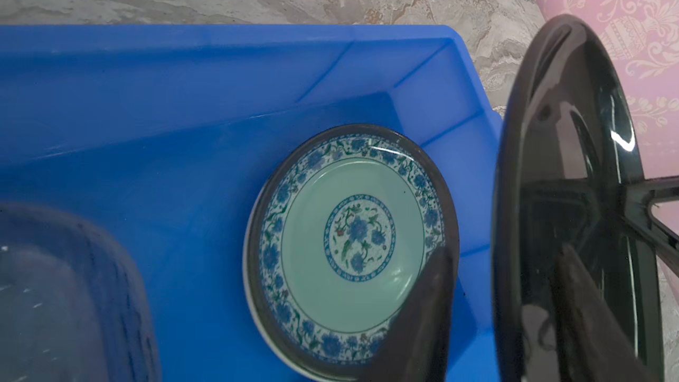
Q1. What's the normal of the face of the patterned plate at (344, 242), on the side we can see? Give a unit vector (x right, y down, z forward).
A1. (0.43, -0.26, -0.87)

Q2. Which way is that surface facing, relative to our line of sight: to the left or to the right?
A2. Right

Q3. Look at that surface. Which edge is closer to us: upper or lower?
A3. Lower

